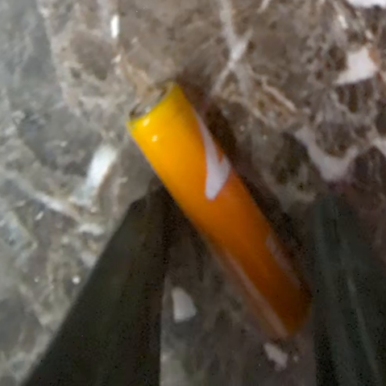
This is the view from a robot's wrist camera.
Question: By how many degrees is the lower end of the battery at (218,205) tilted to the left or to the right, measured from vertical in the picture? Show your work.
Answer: Ends: lower (300,326); upper (147,99)
Result: right by 34 degrees

